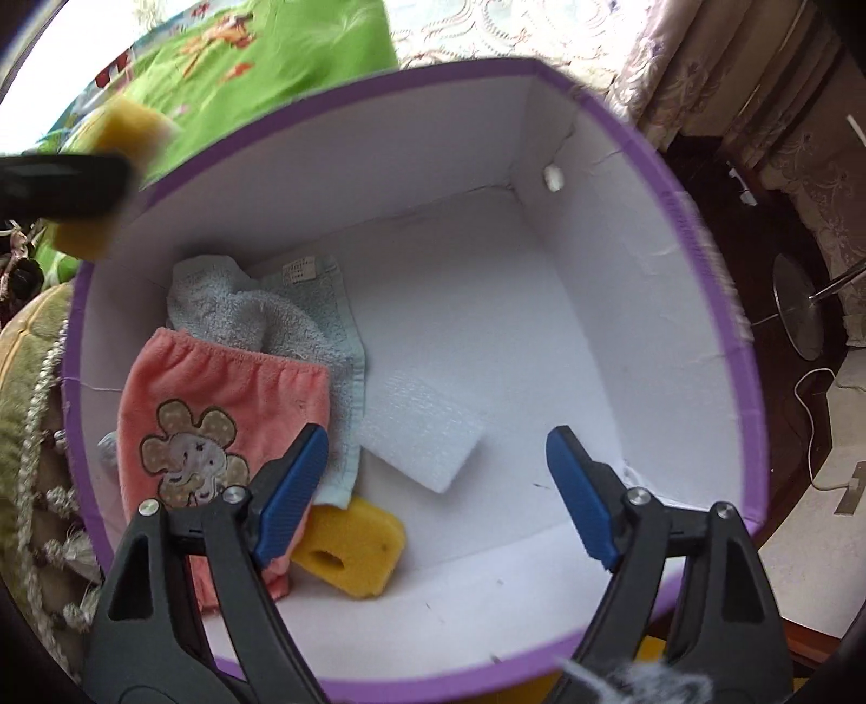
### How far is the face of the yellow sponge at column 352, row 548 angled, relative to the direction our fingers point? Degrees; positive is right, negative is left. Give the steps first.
Normal (right, down, forward): (-0.01, -0.19, -0.98)
Fingers: (0.01, -0.30, 0.95)
Result: 0

